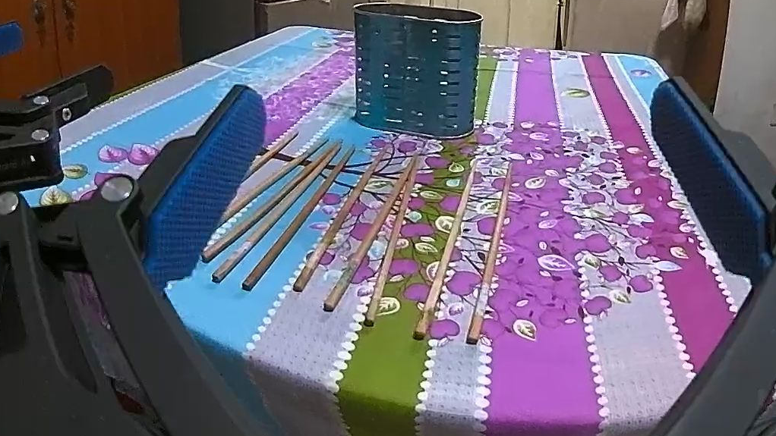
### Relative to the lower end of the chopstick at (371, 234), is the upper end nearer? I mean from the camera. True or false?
False.

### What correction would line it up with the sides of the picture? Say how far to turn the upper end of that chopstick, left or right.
Turn it 31° left.

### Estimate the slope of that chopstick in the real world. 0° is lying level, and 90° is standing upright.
2°.

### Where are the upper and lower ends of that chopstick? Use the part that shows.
(416, 156) and (325, 311)

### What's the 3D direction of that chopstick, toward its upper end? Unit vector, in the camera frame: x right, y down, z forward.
[0.30, -0.55, 0.78]

